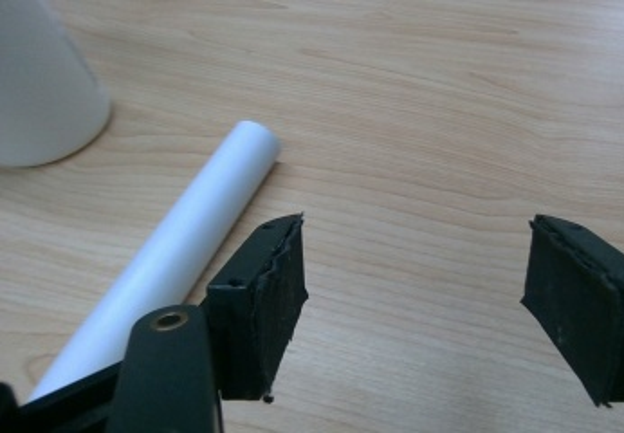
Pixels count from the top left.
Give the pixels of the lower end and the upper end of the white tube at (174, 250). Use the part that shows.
(48, 406) and (270, 132)

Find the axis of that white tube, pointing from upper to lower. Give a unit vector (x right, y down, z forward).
(-0.47, 0.77, -0.44)

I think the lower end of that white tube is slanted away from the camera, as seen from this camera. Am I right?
No

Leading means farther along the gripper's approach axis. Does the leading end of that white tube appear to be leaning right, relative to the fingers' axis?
Yes

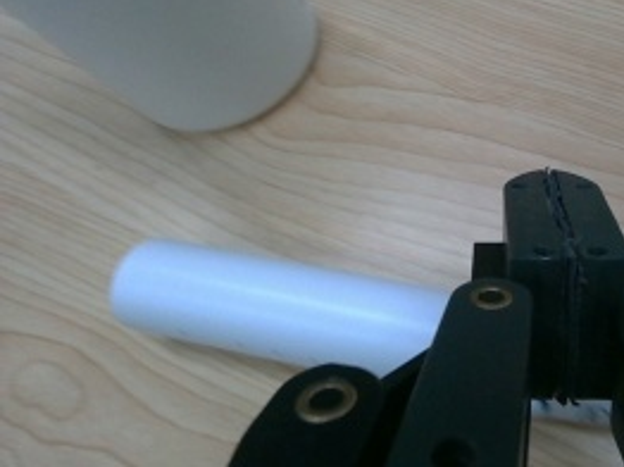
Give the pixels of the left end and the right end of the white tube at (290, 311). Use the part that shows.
(114, 278) and (439, 339)

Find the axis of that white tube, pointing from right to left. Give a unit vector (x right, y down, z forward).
(-0.87, -0.16, 0.47)

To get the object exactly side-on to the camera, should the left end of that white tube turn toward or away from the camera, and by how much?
Turn it toward the camera by 30°

